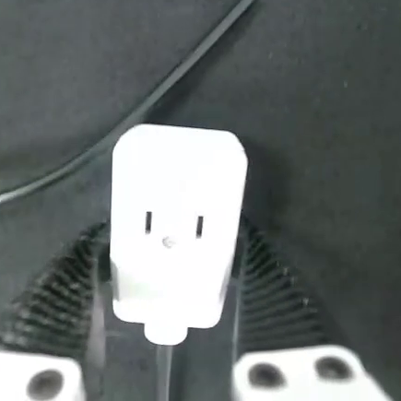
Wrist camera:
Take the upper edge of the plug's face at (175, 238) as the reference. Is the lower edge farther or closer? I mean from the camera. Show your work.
Normal (right, down, forward): x=-0.02, y=0.40, z=-0.92
Result: farther
